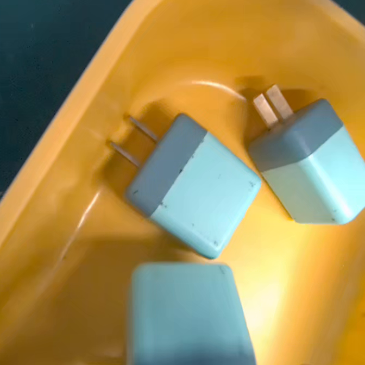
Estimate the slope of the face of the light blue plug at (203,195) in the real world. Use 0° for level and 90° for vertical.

3 deg.

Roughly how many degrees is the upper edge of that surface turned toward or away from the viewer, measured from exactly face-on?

Away from the viewer by 1 deg.

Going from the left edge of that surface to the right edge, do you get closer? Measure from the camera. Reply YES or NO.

NO

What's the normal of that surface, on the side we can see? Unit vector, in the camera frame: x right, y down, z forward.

(0.27, -0.04, -0.96)

